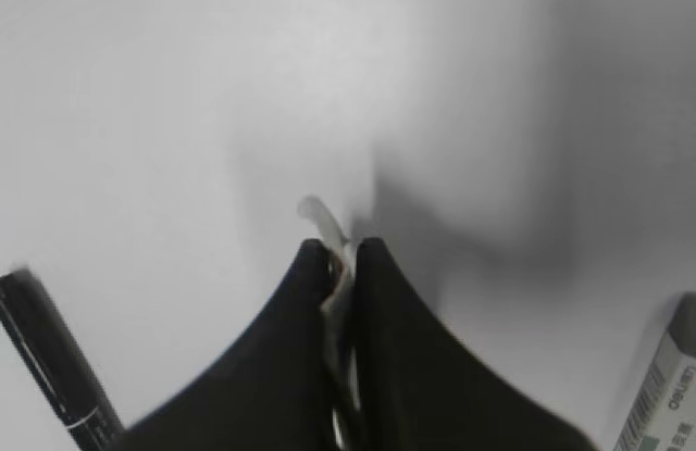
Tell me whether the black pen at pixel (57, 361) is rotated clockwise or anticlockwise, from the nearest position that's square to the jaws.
Anticlockwise

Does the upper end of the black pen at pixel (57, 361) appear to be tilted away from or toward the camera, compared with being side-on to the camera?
Toward

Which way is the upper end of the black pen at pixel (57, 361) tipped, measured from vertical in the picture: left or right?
Left

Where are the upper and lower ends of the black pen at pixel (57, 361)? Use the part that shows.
(9, 274) and (105, 449)

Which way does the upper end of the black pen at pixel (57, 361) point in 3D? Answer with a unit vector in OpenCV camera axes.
(-0.38, -0.89, -0.26)

